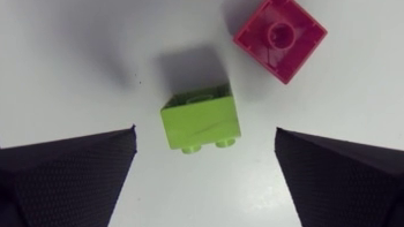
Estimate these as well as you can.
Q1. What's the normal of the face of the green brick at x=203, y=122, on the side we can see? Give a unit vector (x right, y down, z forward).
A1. (-0.05, 0.30, -0.95)

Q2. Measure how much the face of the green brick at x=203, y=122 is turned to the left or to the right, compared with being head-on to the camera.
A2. 3 deg to the left.

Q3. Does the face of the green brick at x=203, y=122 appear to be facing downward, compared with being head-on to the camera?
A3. Yes.

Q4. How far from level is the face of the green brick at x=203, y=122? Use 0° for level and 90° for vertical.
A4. 1 deg.

